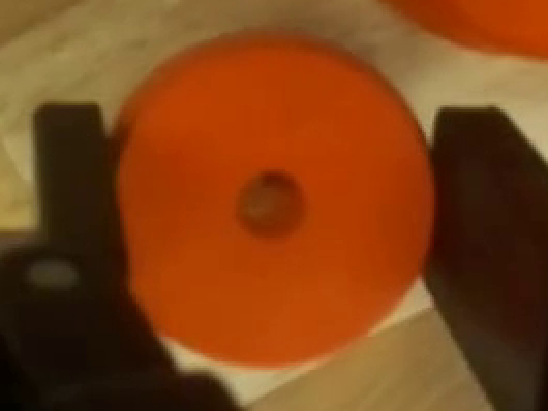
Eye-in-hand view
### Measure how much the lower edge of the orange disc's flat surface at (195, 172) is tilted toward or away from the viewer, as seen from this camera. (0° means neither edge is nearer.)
4 degrees away from the viewer

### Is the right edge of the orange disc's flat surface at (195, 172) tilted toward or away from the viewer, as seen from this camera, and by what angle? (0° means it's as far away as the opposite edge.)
7 degrees away from the viewer

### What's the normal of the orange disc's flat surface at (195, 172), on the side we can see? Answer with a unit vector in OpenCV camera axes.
[0.17, 0.10, -0.98]

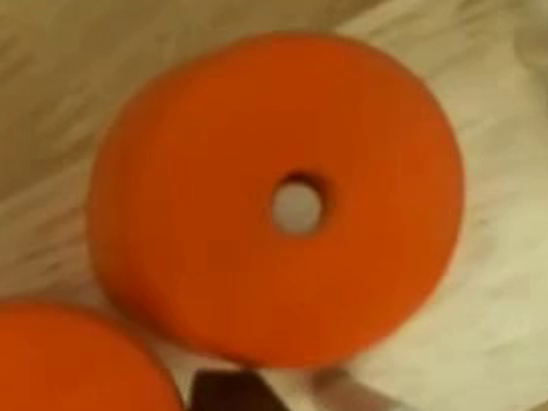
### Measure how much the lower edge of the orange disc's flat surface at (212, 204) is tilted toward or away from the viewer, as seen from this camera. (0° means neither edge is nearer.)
6 degrees away from the viewer

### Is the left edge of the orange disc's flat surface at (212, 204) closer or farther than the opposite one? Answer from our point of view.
Closer

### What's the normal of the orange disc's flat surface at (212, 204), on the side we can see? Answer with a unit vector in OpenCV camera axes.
[0.27, 0.09, -0.96]

